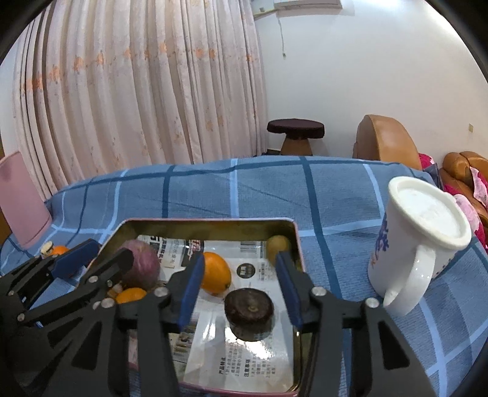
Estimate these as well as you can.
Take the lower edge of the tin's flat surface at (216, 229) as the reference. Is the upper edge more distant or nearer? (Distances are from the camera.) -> Nearer.
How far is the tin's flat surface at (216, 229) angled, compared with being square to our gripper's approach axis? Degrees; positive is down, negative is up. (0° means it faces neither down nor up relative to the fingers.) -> 24
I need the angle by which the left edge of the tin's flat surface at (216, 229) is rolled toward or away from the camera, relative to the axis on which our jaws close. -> 5 degrees away from the camera.
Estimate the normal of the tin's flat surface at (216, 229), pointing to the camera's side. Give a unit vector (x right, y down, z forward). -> (-0.07, 0.58, -0.81)
